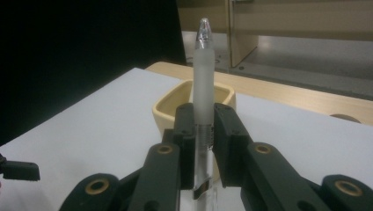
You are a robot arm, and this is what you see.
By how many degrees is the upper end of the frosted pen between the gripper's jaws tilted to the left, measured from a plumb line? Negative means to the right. -10
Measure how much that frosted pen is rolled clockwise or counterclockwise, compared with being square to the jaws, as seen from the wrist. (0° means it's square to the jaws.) 1° counterclockwise
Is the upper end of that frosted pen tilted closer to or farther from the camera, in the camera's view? closer to the camera
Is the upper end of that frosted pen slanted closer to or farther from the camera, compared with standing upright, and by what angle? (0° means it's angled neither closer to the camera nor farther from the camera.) 32° farther from the camera
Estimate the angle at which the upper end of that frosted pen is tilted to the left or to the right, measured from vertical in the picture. 0°
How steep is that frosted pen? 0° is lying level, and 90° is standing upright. 57°
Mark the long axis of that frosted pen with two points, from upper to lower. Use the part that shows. [203, 18] and [205, 210]
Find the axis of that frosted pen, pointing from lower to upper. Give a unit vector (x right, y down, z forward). (-0.02, -1.00, -0.09)
